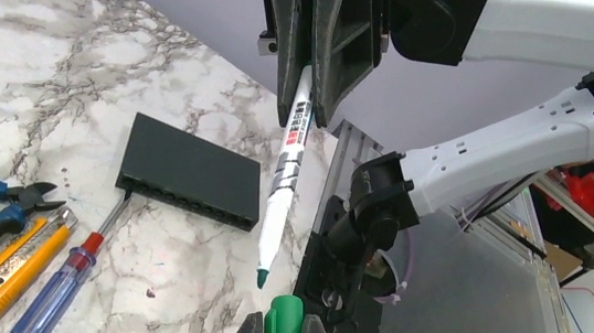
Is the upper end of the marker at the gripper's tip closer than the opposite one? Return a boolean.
false

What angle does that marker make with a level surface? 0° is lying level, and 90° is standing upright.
9°

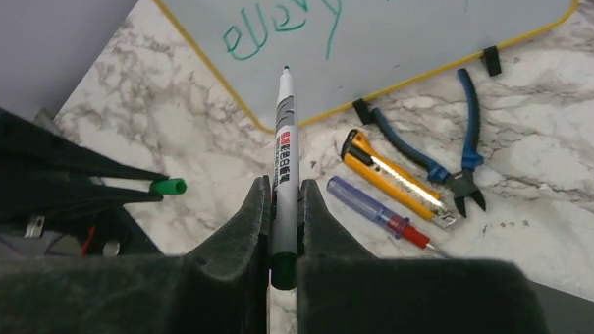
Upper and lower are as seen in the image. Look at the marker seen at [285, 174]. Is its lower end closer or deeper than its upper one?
closer

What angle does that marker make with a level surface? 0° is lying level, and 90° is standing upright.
29°

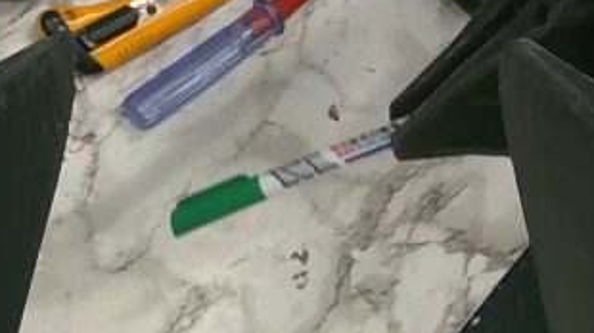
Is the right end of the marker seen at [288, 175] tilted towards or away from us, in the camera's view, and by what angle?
13° towards

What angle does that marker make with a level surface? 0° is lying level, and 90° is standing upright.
38°

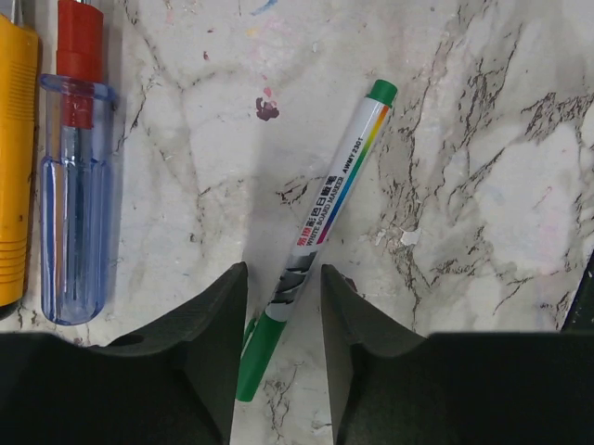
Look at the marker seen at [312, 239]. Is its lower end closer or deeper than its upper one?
deeper

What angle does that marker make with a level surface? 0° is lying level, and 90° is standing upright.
2°

